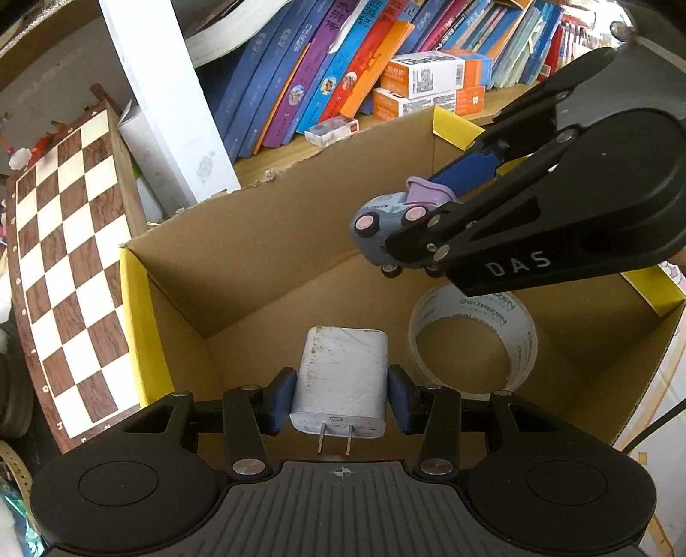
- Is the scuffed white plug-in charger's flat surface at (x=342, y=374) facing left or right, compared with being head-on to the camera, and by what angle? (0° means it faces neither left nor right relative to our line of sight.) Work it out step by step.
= Normal (right, down, forward): (-0.02, -0.73, -0.68)
Result: left by 1°
